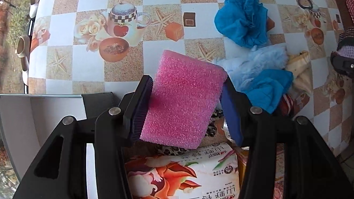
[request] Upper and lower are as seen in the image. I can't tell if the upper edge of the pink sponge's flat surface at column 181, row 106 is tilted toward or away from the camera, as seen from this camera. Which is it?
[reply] Toward.
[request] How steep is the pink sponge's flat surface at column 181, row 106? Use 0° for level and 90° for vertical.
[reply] 13°.
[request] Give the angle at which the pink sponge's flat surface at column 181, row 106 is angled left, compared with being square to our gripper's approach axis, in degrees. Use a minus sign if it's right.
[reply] -5
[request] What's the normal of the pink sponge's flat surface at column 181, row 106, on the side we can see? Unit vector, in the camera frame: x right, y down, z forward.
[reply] x=0.05, y=0.33, z=-0.94
